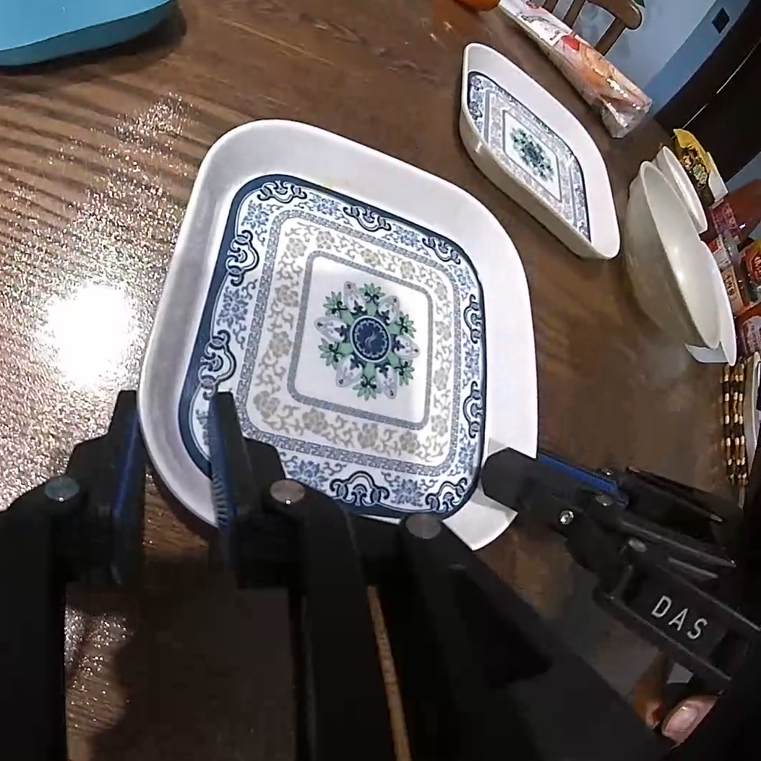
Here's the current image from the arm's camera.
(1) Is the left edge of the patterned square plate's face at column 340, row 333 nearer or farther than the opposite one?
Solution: Nearer
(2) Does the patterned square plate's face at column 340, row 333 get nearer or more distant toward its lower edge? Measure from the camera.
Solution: Nearer
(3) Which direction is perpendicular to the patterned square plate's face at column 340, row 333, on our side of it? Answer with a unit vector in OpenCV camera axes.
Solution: [0.51, -0.21, -0.84]
